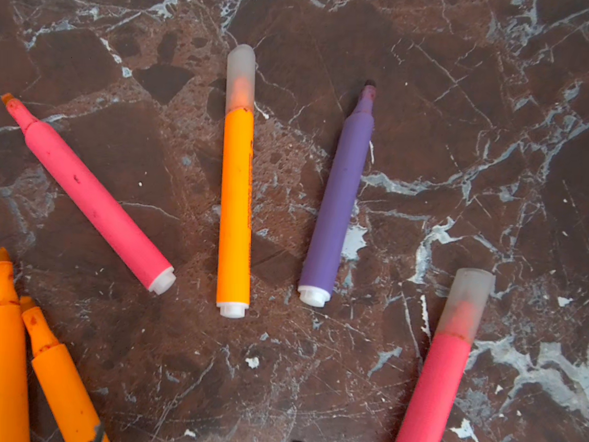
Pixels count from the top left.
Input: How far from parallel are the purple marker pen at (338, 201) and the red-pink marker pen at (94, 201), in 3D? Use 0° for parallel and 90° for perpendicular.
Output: 63 degrees.
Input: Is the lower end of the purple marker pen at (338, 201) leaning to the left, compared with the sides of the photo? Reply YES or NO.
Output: YES
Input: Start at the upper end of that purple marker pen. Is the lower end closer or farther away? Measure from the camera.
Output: Closer.
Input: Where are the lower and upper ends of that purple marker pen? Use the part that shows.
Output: (309, 305) and (371, 82)
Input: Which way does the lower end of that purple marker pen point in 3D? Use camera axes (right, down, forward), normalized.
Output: (-0.26, 0.88, -0.39)
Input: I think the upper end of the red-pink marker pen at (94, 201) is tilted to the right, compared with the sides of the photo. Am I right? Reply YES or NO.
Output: NO
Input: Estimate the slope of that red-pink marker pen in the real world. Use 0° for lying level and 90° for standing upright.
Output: 1 degree.
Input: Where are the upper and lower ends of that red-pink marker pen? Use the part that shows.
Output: (5, 94) and (168, 288)
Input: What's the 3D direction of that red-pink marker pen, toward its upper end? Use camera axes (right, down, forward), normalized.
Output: (-0.68, -0.73, -0.02)
